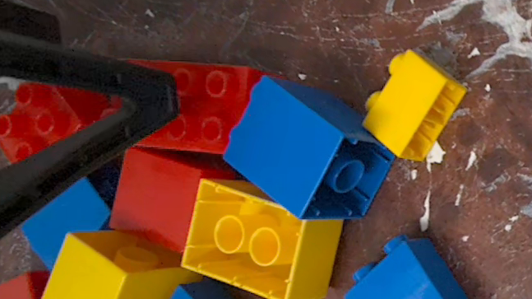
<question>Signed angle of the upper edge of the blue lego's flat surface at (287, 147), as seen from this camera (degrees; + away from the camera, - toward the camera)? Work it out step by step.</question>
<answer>Normal (right, down, forward): x=-0.72, y=-0.08, z=-0.69
Result: 7</answer>
